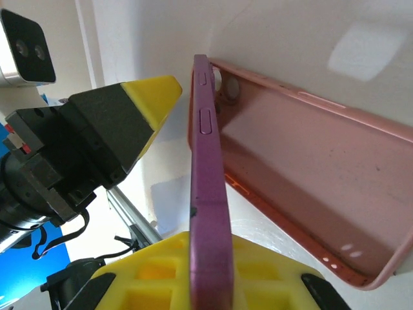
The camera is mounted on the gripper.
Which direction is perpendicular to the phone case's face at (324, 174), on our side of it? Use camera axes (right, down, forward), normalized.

x=-0.82, y=0.22, z=-0.53

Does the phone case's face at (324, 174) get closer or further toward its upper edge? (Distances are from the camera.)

Closer

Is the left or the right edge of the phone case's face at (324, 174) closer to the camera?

Right

